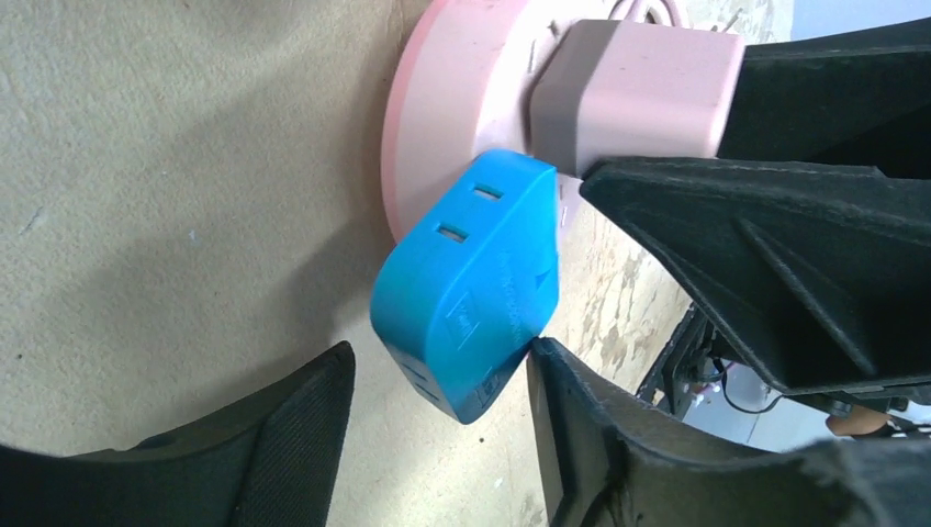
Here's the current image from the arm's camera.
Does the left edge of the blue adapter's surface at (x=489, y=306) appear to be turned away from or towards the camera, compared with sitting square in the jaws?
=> towards the camera
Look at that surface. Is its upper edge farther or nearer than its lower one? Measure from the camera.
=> nearer
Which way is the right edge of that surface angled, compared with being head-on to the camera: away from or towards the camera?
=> away from the camera
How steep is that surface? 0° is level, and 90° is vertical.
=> 9 deg
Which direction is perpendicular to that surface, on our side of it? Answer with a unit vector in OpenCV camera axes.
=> x=0.77, y=0.33, z=-0.54
